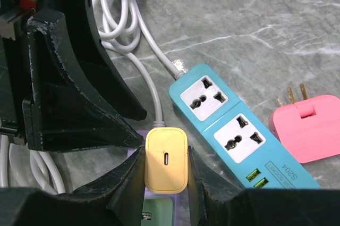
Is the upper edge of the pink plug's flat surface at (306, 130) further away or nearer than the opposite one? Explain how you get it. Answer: Normal (right, down, forward): x=-0.17, y=-0.25, z=-0.95
Result: Further away.
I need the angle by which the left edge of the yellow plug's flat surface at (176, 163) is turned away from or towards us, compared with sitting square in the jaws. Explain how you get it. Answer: Normal (right, down, forward): x=-0.06, y=-0.36, z=-0.93
Line between the fingertips: x=1.00, y=0.00, z=-0.03
Result: 2° away from us.
